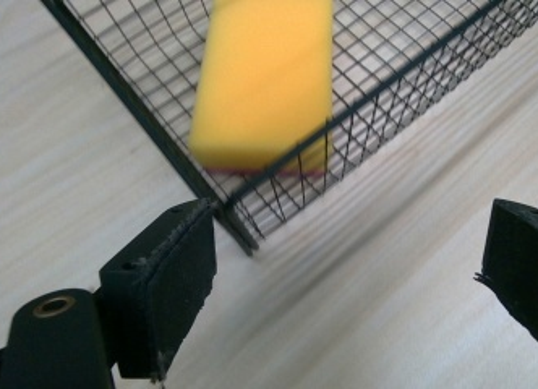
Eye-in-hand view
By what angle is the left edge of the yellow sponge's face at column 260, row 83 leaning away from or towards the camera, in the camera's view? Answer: away from the camera by 10 deg
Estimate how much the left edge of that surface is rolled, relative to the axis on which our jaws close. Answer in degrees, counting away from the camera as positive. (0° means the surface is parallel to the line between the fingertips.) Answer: 0
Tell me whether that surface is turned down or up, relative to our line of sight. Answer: up
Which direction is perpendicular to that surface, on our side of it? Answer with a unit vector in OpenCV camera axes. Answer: (-0.13, -0.32, -0.94)
